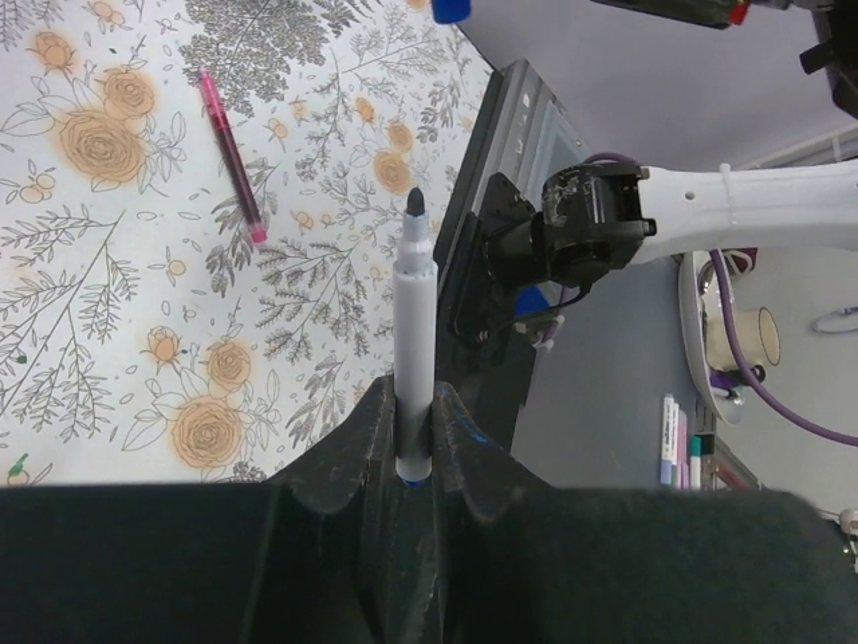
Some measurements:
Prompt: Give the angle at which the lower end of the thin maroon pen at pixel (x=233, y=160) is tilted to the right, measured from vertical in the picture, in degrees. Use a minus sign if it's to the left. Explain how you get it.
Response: Ends: lower (x=261, y=243); upper (x=201, y=67)
Result: 19

